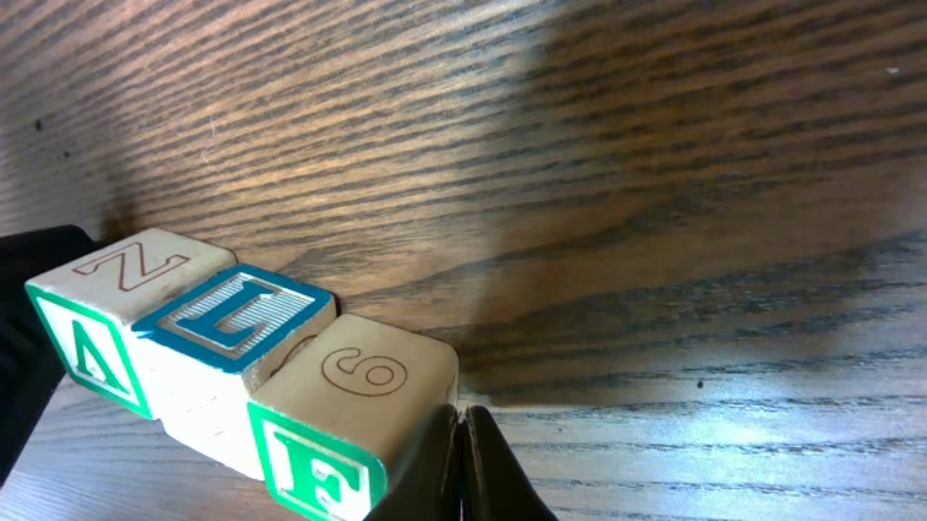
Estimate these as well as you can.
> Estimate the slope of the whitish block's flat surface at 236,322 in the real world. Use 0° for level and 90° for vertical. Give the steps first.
Normal (right, down, forward): (0.08, -0.85, -0.51)
Up: (-0.39, 0.44, -0.81)
Result: 89 degrees
